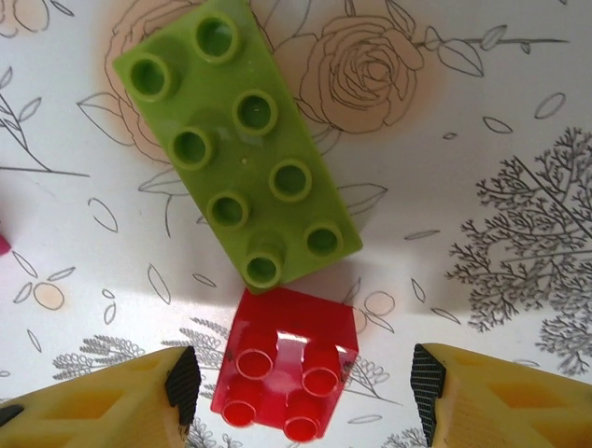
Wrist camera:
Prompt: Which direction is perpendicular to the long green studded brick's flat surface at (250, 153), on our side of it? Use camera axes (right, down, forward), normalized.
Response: [-0.09, 0.34, -0.94]

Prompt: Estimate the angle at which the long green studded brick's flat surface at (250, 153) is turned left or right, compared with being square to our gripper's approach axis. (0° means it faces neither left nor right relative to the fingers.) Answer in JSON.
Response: {"direction": "left", "degrees": 4}

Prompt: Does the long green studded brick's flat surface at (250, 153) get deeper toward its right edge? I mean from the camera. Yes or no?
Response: No

